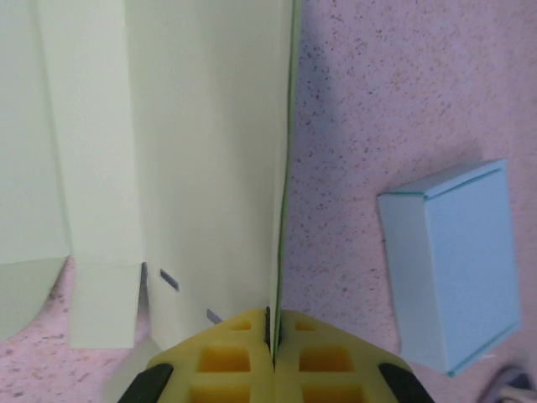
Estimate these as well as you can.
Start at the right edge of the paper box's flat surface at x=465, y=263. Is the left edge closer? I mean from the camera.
yes
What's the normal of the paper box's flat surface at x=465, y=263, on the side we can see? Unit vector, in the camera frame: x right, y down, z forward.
(0.42, 0.05, -0.91)
